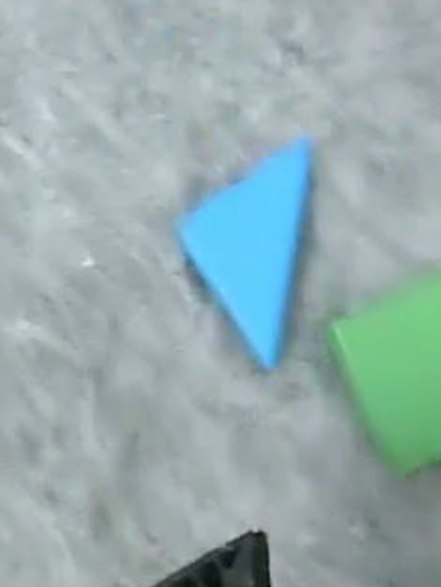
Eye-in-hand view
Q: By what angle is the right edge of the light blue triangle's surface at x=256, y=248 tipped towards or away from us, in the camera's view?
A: away from us by 6°
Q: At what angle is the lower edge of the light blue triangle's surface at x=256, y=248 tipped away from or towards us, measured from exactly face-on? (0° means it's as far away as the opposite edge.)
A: towards us by 10°
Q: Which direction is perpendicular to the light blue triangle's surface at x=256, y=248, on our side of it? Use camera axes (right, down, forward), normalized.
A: x=0.06, y=-0.12, z=-0.99
